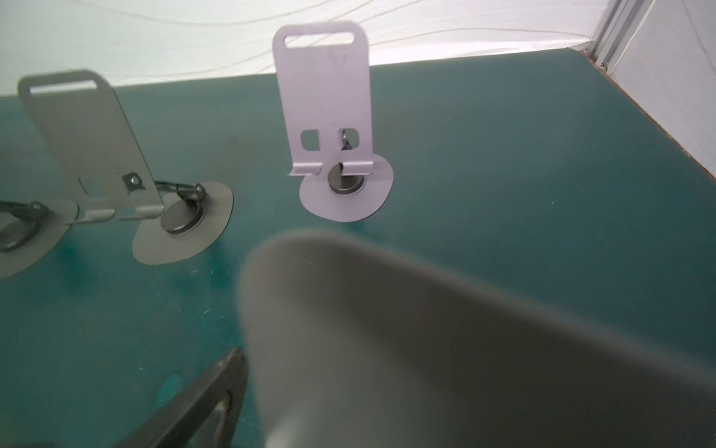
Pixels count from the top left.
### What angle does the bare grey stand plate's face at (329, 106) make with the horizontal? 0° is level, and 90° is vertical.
67°.

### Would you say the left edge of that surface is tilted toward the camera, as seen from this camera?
No.

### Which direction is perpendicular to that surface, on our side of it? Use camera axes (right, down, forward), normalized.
(-0.11, 0.51, -0.85)

